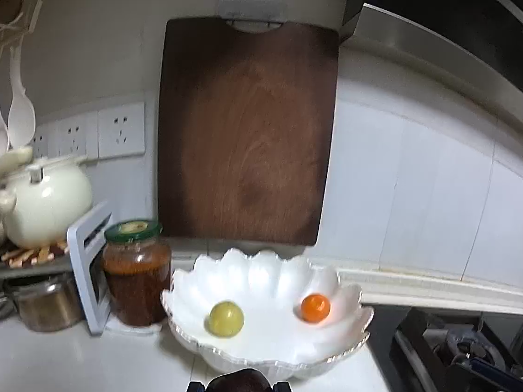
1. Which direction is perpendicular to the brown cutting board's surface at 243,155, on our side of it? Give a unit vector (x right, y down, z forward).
x=0.06, y=0.18, z=-0.98
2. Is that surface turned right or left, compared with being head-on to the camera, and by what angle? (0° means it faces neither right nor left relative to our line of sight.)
0 degrees
